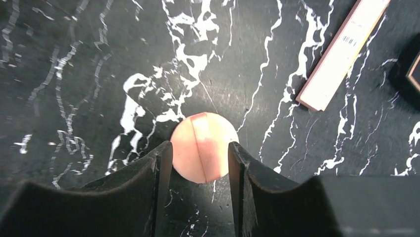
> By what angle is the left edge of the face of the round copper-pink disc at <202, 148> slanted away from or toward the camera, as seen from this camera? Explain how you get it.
Normal (right, down, forward): x=0.14, y=0.00, z=-0.99
Result: 6° toward the camera.
